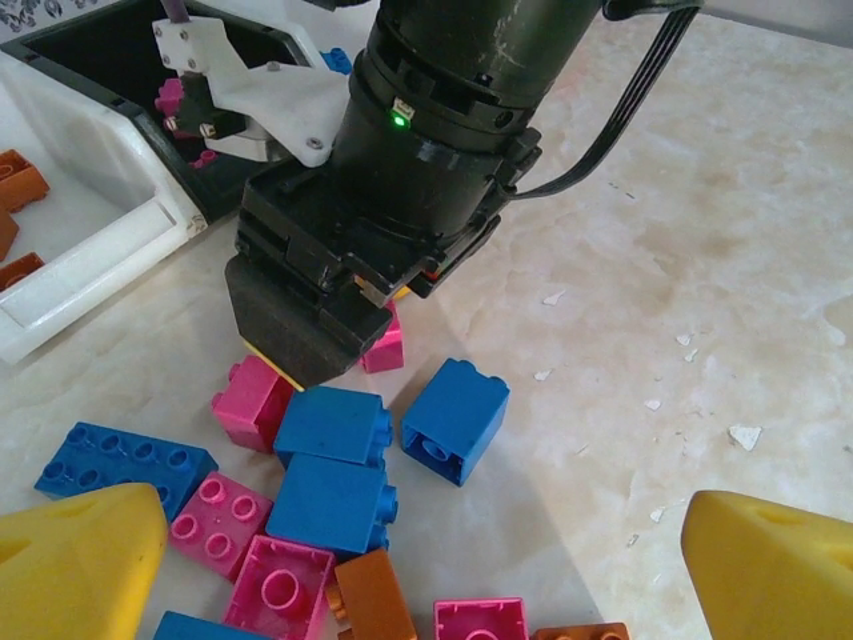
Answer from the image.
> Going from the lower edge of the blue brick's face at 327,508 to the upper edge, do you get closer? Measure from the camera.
no
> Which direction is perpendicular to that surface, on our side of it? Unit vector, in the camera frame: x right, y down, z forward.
(0.00, -0.62, -0.79)
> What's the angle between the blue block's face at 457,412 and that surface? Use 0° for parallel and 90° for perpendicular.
0 deg
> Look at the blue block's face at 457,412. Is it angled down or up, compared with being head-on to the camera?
up
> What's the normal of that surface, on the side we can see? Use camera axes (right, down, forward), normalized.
(0.01, -0.62, -0.78)
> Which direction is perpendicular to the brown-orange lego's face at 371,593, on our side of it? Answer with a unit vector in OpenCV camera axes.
(-0.02, -0.62, -0.79)
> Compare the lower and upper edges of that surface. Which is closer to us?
the lower edge
